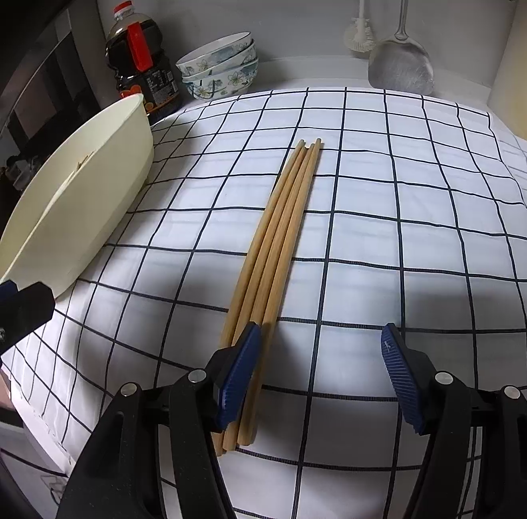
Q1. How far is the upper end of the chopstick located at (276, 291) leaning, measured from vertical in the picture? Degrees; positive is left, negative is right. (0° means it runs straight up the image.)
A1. -14

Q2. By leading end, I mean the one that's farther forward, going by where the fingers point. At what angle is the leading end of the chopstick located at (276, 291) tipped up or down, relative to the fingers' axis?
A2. Up by 48°.

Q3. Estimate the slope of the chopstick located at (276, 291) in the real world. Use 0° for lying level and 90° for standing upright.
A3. 0°.

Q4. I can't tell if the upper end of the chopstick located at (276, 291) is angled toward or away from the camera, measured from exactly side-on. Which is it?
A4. Away from the camera.

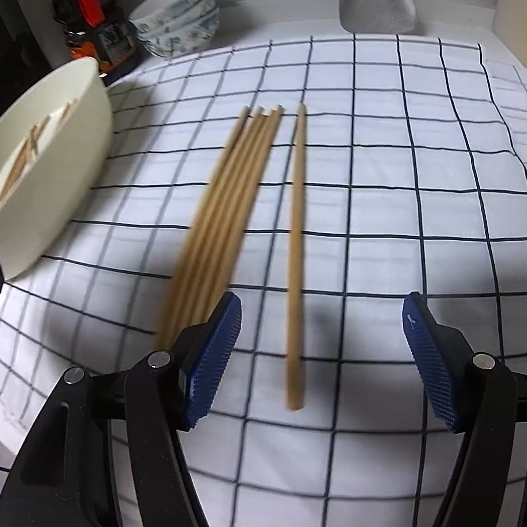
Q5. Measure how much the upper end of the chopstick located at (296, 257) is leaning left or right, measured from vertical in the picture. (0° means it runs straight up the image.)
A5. Right by 2°.

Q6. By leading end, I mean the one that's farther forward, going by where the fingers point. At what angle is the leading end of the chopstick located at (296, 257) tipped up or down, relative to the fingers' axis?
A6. Up by 45°.

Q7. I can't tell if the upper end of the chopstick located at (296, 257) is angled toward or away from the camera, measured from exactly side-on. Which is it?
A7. Away from the camera.

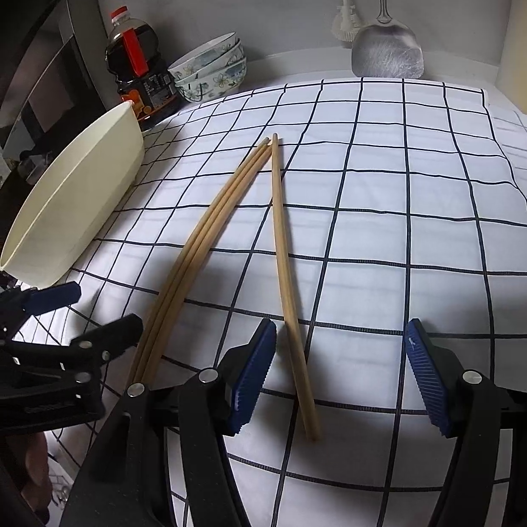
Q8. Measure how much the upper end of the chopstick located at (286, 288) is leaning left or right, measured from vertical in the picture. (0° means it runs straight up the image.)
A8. Left by 8°.

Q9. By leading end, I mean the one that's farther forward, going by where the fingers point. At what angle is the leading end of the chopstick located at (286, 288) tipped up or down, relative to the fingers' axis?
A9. Up by 43°.

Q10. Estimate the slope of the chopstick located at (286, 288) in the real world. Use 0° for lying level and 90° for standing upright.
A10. 0°.

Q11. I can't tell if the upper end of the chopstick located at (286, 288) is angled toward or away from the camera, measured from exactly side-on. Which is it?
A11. Away from the camera.

